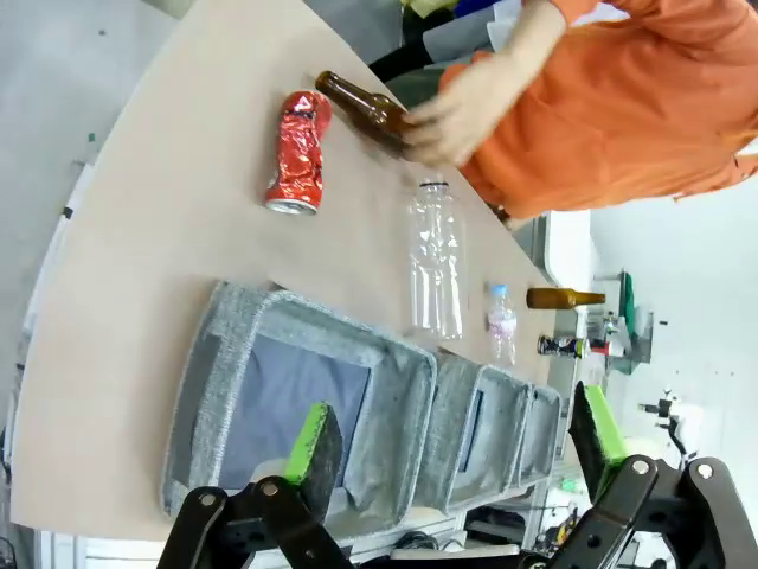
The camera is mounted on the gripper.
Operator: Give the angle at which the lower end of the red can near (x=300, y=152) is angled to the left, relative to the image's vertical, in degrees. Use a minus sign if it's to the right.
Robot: 7
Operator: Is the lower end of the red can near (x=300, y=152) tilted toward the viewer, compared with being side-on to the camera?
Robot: yep
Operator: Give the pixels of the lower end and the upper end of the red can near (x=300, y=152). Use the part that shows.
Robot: (x=293, y=214) and (x=308, y=90)
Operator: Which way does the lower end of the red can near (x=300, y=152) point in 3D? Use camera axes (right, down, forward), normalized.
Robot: (-0.04, 0.99, -0.15)
